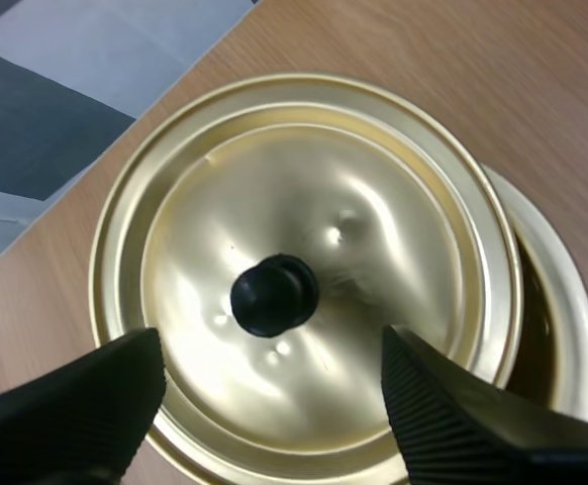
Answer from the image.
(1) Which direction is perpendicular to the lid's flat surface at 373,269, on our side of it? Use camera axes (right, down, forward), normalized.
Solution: (-0.30, -0.03, -0.96)
